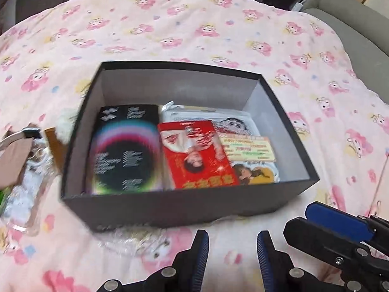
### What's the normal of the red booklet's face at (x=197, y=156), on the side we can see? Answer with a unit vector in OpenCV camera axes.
x=0.20, y=-0.61, z=-0.77

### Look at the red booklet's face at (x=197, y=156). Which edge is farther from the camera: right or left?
The right edge

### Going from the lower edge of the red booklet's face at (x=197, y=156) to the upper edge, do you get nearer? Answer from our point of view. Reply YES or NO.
NO

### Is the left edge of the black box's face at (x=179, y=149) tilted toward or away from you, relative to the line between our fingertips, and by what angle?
20 degrees toward me

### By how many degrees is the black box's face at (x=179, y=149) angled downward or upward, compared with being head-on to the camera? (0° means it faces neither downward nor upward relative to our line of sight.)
38 degrees upward

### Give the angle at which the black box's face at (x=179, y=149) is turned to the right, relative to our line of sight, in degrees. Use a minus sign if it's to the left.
10

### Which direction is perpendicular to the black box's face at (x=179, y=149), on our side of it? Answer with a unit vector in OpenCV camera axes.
x=0.21, y=-0.62, z=-0.76

